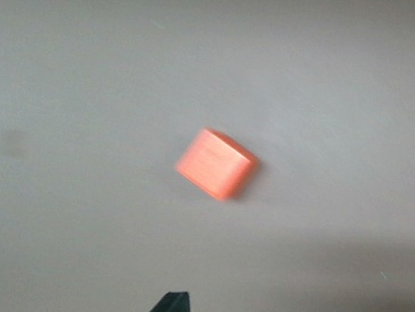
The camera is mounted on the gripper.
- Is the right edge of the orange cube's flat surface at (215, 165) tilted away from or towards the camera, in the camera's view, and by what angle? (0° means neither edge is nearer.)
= Towards the camera by 16°
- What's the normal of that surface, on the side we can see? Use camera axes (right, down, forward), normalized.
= [-0.30, -0.03, -0.95]
